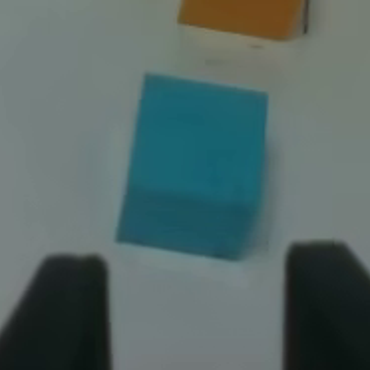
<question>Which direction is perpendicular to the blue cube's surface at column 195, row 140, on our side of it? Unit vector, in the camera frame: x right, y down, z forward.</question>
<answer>x=0.13, y=-0.40, z=-0.91</answer>
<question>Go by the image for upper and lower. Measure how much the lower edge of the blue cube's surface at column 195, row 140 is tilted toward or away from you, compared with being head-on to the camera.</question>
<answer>26° toward me.</answer>
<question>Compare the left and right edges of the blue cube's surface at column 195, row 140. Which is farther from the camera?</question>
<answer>The right edge.</answer>
